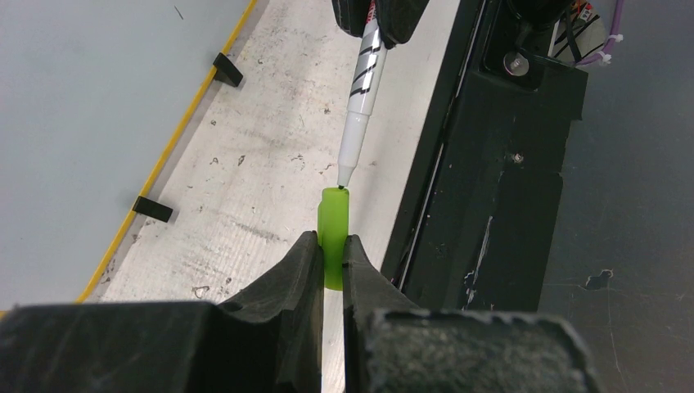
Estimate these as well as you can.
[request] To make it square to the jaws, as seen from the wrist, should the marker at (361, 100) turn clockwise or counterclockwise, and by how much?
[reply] turn it counterclockwise by 14 degrees
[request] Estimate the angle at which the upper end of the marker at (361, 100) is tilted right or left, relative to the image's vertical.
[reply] right by 12 degrees
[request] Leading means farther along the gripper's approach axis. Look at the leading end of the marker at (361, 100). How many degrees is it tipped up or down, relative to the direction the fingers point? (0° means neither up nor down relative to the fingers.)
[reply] up by 57 degrees
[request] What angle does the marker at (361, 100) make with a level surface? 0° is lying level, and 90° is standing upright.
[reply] 29 degrees
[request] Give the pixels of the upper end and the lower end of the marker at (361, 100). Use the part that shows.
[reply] (381, 2) and (342, 187)
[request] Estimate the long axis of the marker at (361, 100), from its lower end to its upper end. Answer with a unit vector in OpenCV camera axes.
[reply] (0.20, -0.94, -0.29)
